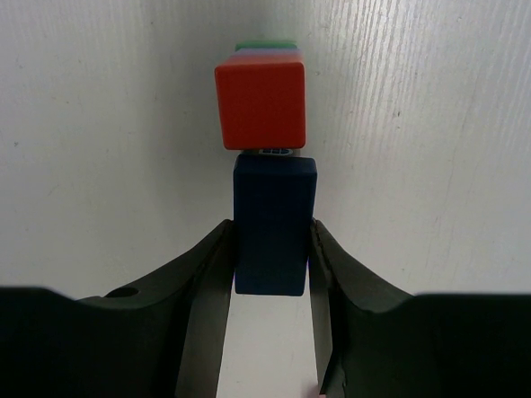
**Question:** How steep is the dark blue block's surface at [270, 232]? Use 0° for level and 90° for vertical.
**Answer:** 6 deg

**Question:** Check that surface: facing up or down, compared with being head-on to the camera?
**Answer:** down

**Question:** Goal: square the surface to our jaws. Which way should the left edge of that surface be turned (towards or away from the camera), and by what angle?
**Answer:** turn it away from the camera by 5 deg

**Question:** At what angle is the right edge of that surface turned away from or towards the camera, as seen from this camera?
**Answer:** away from the camera by 2 deg

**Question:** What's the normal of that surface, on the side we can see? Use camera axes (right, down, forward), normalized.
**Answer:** x=0.02, y=0.48, z=-0.88

